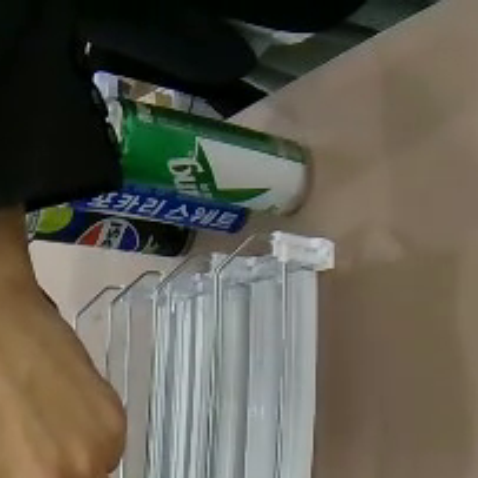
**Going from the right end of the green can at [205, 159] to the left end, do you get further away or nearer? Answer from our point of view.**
Nearer.

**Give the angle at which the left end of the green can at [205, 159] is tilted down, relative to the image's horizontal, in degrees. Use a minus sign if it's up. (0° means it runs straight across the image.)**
-13

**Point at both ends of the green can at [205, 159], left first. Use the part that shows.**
[102, 137] and [307, 185]

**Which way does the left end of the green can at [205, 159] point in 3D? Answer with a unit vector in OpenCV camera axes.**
[-0.88, -0.17, -0.45]

